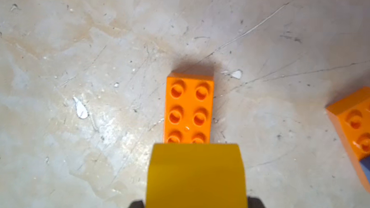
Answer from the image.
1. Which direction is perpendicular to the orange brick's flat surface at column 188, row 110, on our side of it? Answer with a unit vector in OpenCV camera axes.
[-0.08, 0.22, -0.97]
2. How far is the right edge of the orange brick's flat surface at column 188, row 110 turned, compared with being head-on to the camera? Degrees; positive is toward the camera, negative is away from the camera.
4
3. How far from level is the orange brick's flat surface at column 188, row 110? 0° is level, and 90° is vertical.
1 deg
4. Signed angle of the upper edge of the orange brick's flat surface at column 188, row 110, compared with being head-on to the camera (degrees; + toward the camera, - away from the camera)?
14
